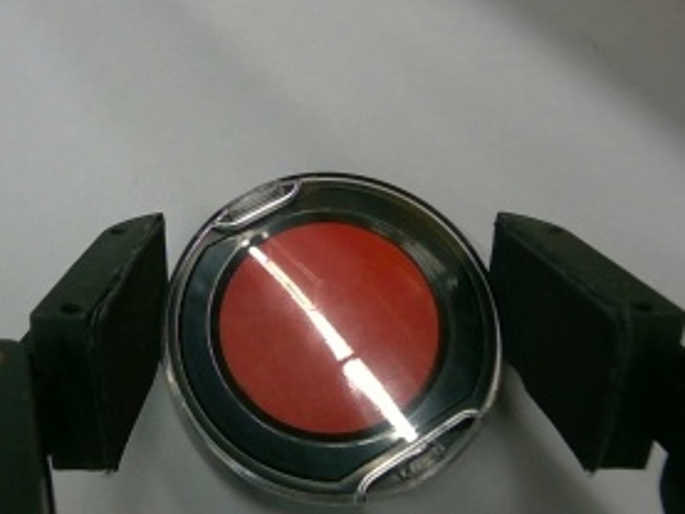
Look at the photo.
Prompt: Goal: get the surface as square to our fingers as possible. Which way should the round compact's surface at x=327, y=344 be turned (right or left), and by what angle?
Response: Turn it 7 degrees right.

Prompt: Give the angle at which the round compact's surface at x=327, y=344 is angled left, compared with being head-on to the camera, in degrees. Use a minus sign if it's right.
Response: 0

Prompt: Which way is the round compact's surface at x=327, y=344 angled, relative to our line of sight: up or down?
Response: Up.

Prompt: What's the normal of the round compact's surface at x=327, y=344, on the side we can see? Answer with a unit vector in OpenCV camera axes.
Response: (0.02, -0.34, -0.94)

